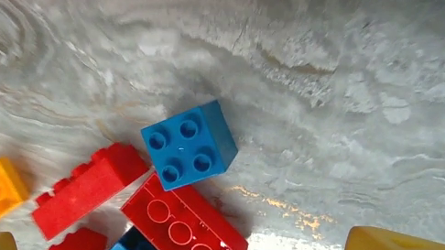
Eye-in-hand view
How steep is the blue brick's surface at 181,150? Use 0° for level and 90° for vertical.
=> 3°.
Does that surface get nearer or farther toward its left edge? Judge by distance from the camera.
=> Farther.
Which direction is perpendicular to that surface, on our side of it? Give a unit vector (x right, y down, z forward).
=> (-0.17, 0.10, -0.98)
